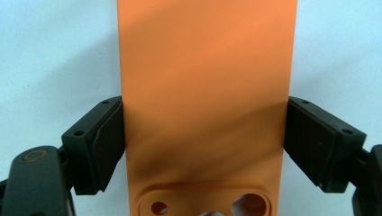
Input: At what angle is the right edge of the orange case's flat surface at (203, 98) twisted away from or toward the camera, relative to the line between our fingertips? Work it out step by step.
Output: Normal (right, down, forward): [0.01, 0.19, -0.98]
Line between the fingertips: [1.00, 0.00, 0.00]
Result: 0 degrees.
